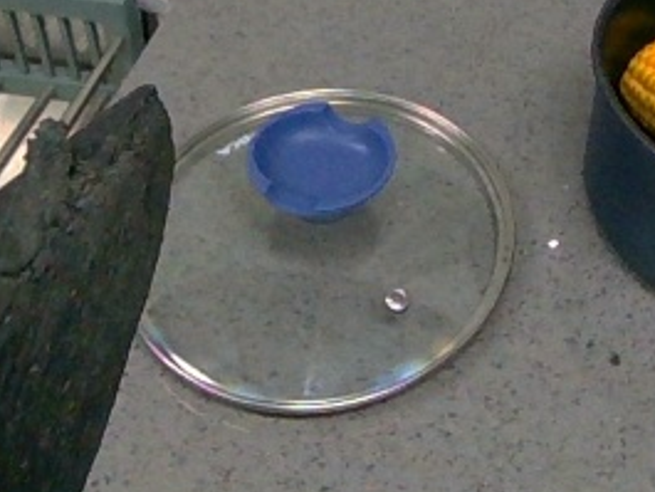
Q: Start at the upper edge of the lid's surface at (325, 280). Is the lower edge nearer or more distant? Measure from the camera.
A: nearer
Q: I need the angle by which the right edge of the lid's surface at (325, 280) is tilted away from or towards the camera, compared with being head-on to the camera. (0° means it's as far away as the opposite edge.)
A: 4 degrees towards
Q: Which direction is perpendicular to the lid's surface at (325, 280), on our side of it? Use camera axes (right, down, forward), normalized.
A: x=-0.05, y=-0.64, z=-0.77
